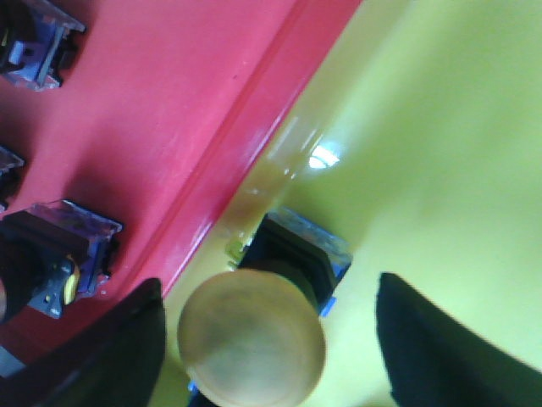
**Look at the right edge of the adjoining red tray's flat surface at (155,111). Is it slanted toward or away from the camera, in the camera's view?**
toward the camera

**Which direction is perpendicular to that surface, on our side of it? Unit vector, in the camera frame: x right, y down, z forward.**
[-0.22, 0.21, -0.95]

